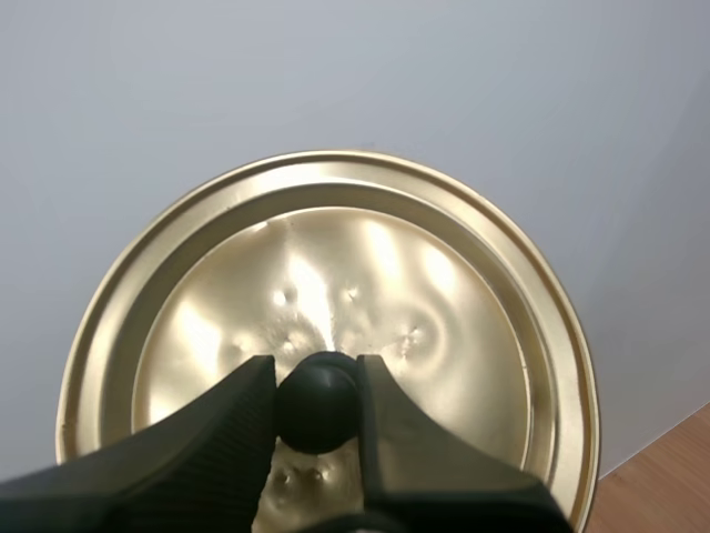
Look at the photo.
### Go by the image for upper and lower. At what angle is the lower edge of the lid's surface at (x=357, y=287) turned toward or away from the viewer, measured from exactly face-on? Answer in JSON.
{"direction": "toward", "degrees": 6}

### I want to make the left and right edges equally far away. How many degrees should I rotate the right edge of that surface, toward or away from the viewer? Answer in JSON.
{"turn": "away", "degrees": 3}

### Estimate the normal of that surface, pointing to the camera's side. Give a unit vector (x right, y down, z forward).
[-0.07, -0.15, -0.99]

